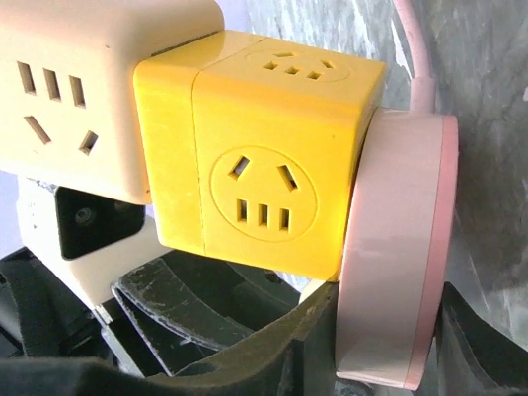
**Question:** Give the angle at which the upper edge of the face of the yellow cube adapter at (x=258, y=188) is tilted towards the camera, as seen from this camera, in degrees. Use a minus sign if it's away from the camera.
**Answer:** 24

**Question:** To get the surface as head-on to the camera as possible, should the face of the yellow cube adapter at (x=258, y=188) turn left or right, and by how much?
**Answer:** Turn it right by 24°

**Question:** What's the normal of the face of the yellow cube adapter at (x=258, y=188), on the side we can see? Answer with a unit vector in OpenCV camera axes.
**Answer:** [-0.37, 0.40, -0.84]

